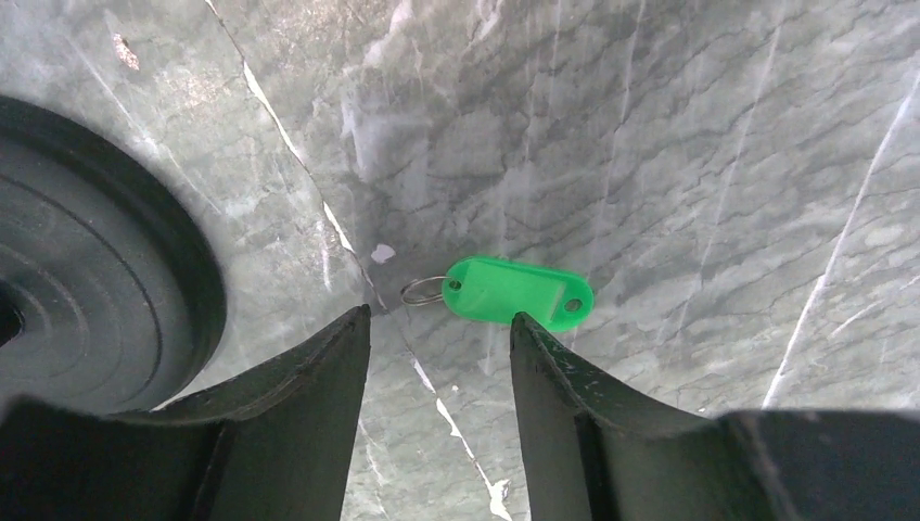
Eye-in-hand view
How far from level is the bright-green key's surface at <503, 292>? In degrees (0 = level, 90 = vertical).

2°

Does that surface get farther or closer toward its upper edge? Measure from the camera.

closer

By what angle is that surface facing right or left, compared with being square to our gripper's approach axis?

0°

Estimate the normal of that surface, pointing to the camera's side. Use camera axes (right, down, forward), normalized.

(0.00, 0.48, -0.88)

